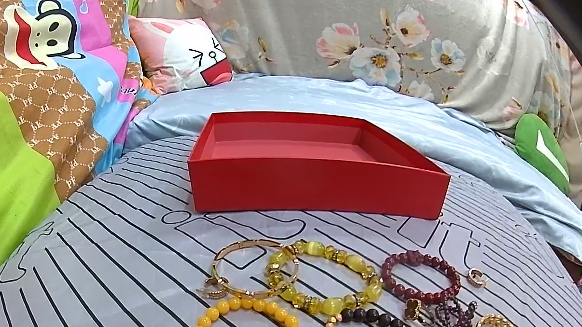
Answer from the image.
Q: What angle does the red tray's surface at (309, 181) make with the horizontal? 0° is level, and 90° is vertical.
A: 89°
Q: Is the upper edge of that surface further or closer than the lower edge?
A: Closer
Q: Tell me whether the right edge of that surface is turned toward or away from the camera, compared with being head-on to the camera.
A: Away
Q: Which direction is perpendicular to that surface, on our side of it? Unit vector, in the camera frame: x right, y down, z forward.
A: [0.15, 0.36, -0.92]
